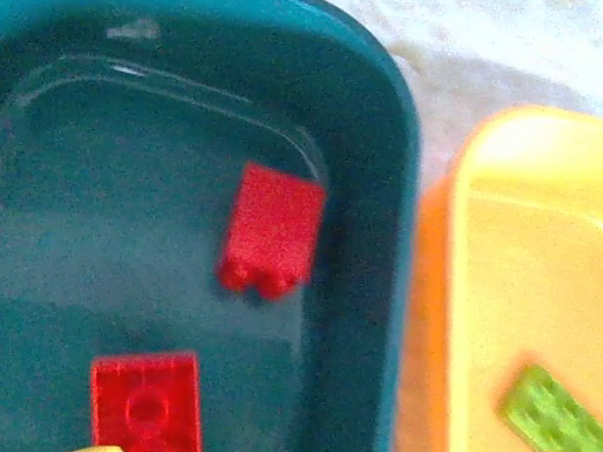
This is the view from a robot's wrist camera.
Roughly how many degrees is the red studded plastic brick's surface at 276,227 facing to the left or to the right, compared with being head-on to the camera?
To the right by 14 deg.
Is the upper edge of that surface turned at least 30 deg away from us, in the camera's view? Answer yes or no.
No.
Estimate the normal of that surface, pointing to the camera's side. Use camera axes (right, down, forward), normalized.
x=0.27, y=-0.28, z=-0.92
